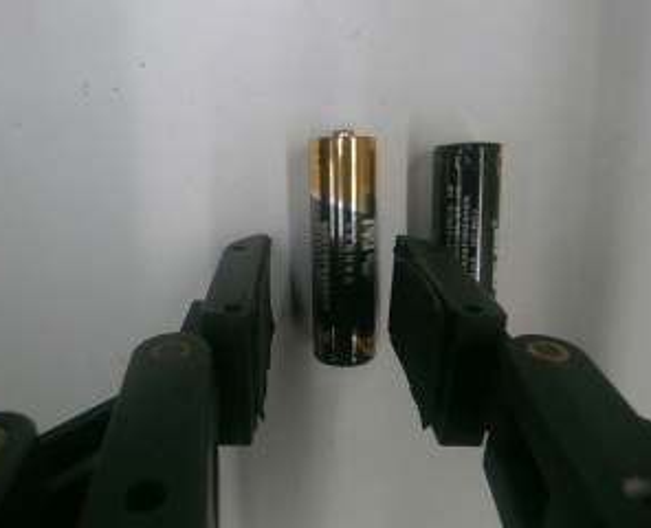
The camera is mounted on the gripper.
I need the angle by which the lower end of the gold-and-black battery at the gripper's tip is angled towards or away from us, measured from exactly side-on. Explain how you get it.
Ends: lower <344, 366>; upper <341, 131>
Axis, upper to lower (right, down, forward): x=0.02, y=0.98, z=0.19
Result: 10° away.
